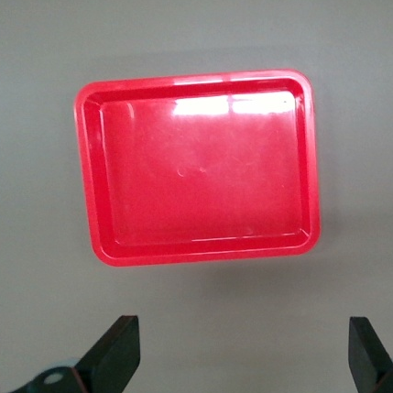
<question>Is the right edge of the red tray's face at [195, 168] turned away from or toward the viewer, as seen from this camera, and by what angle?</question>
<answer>10° toward.</answer>
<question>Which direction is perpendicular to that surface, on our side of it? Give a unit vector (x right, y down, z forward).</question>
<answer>x=-0.18, y=0.15, z=-0.97</answer>
